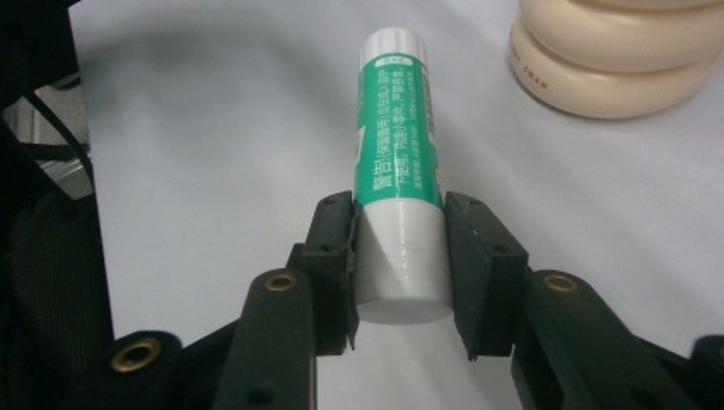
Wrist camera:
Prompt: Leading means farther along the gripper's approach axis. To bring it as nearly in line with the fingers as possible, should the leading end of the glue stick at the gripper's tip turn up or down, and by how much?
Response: turn it down by 44°

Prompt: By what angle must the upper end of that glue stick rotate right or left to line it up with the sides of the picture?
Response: turn it right by 3°

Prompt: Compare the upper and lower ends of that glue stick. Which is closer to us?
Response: lower

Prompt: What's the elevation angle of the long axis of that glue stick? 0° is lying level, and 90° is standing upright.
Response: 0°

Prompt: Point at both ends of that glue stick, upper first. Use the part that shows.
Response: (390,28) and (405,323)

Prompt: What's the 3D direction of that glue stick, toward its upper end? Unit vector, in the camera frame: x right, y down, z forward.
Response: (0.00, -0.88, 0.47)

